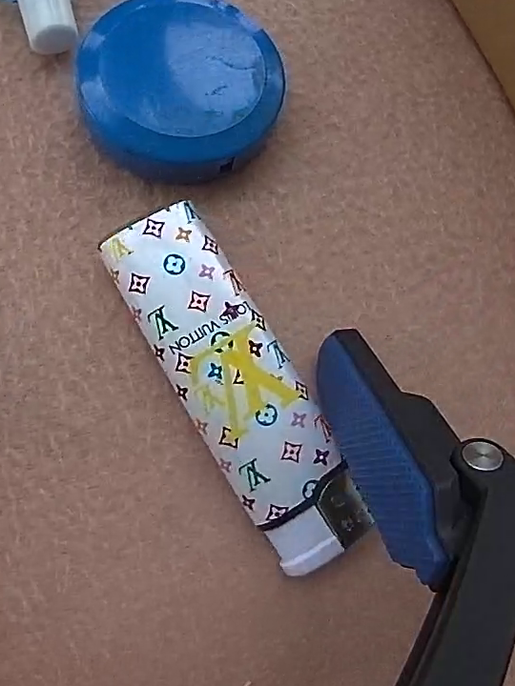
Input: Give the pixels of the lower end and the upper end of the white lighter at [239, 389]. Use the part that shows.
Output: [335, 558] and [142, 218]
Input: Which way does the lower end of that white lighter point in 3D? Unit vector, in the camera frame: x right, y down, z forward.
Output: [0.50, 0.87, 0.00]
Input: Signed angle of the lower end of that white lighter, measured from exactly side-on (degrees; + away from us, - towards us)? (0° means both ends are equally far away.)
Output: 4
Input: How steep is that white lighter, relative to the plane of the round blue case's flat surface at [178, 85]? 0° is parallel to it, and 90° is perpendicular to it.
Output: 0 deg
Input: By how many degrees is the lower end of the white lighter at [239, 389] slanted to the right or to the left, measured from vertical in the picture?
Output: 29 deg right
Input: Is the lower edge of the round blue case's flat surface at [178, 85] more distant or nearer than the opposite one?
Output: nearer
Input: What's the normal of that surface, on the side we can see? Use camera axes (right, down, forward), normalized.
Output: [0.22, -0.12, -0.97]
